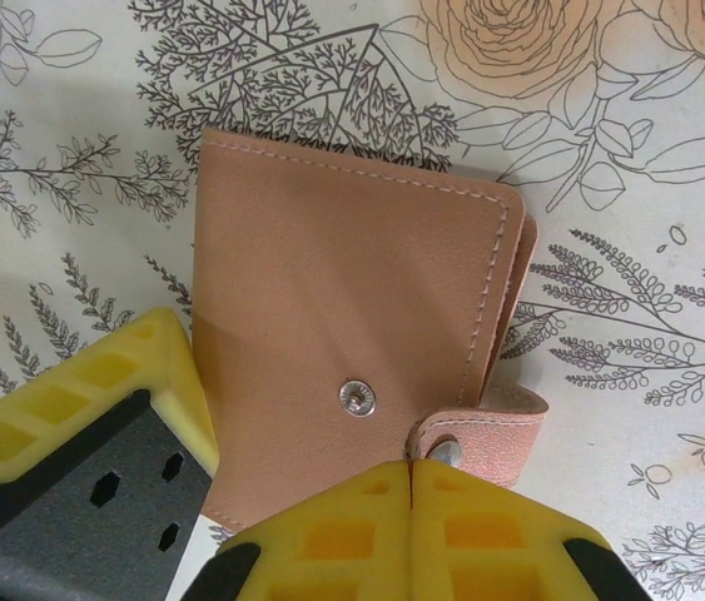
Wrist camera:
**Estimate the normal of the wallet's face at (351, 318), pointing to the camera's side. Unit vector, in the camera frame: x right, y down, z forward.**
[-0.36, 0.25, -0.90]

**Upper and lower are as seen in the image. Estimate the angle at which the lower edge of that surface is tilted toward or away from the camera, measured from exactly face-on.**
17° away

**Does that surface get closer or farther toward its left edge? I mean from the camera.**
Farther

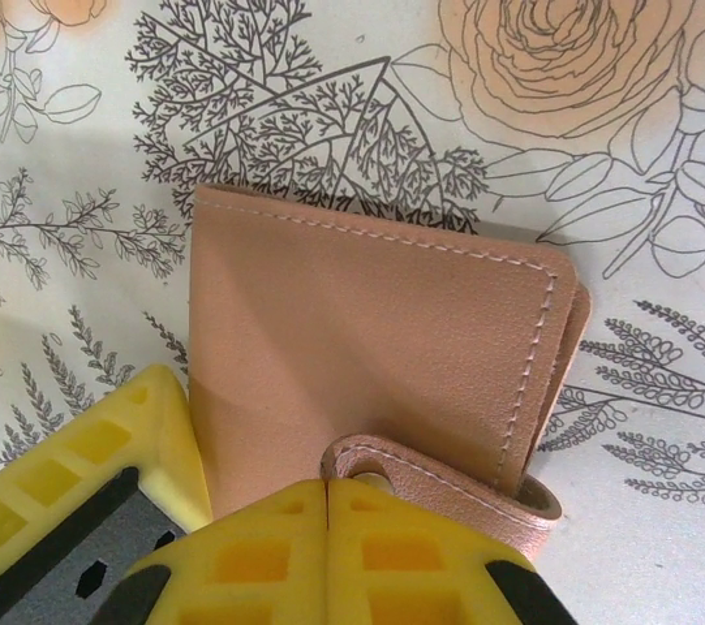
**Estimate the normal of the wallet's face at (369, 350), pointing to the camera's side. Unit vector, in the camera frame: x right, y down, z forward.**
[-0.34, 0.23, -0.91]

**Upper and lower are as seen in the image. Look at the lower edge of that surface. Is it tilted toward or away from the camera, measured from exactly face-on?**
Away

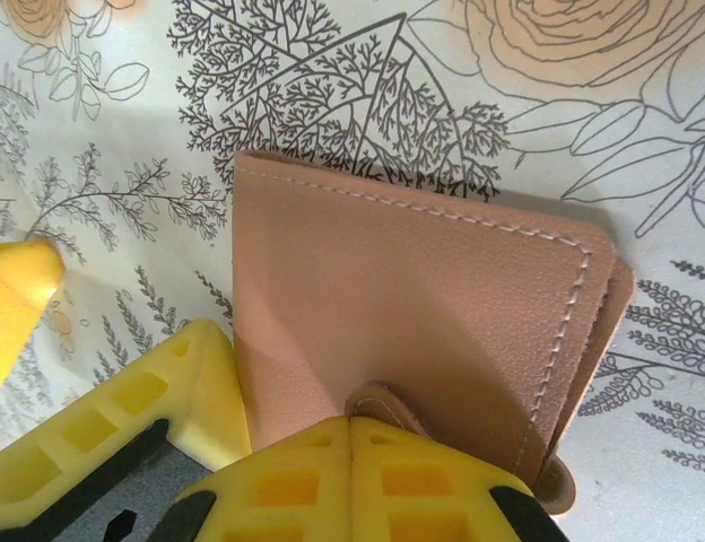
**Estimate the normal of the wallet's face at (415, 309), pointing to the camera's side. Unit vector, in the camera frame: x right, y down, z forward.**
[-0.51, 0.24, -0.82]

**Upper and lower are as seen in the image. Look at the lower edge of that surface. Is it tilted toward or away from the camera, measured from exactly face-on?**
Away

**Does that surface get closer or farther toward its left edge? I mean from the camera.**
Farther

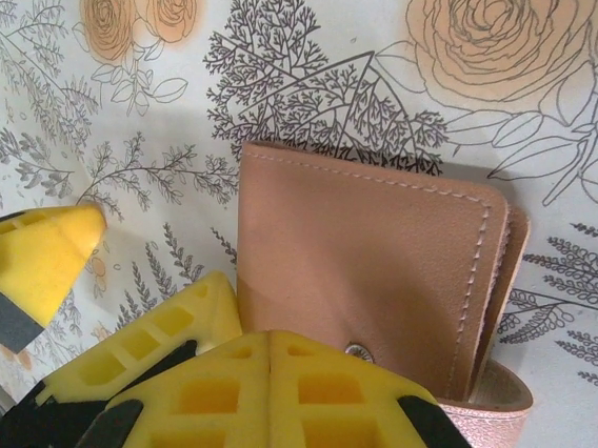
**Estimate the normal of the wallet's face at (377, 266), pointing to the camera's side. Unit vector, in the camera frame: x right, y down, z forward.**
[-0.56, 0.24, -0.80]

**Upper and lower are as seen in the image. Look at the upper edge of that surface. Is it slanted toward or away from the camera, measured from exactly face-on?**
Toward

